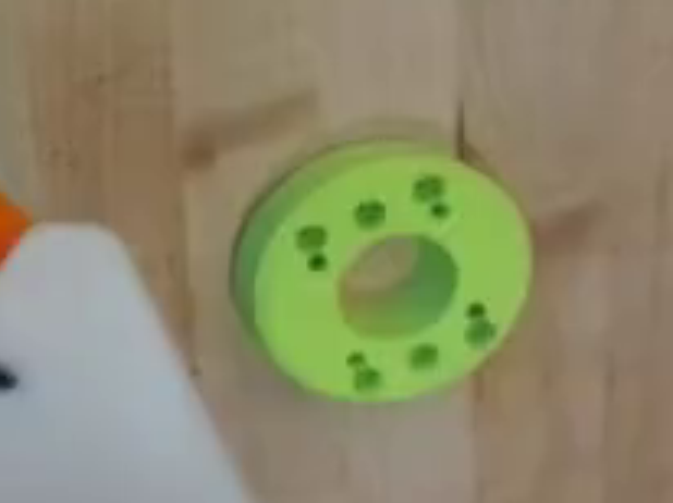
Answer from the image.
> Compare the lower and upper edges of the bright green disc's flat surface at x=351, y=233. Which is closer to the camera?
upper
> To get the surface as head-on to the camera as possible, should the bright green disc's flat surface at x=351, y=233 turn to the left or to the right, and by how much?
turn it left by 31 degrees
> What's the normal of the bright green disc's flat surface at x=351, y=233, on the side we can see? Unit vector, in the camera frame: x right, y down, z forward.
(0.46, 0.41, -0.79)
